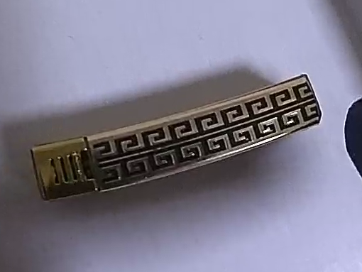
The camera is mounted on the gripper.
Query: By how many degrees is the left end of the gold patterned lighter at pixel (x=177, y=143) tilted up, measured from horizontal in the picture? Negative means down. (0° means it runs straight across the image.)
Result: -16
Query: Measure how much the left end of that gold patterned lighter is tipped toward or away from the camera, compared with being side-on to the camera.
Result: 7° toward.
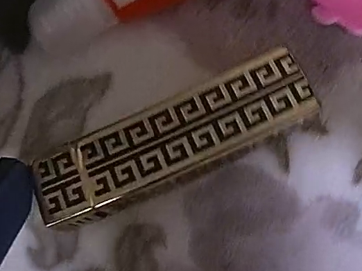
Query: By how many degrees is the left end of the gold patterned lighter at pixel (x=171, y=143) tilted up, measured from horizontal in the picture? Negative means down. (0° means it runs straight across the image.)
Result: -25
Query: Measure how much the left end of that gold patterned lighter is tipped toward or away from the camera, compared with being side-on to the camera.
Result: 6° away.
